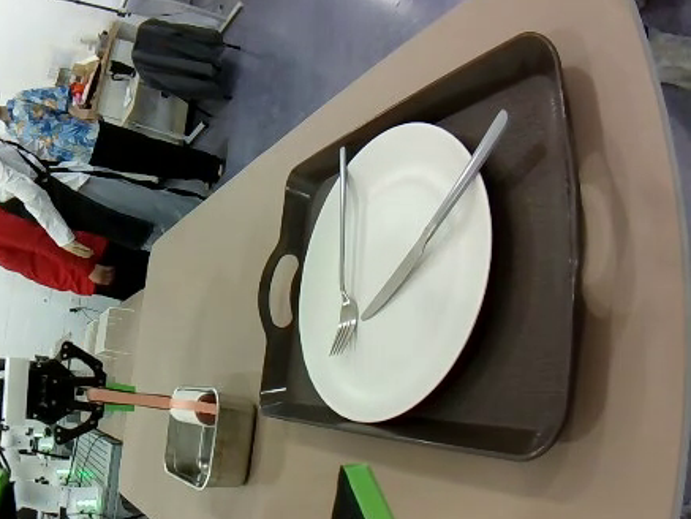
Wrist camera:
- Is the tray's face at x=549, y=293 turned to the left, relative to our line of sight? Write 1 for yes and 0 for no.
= 1
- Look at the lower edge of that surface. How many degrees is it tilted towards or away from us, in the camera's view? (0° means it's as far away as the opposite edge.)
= 14 deg towards
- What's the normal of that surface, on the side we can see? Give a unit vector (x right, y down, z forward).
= [-0.76, -0.23, -0.60]
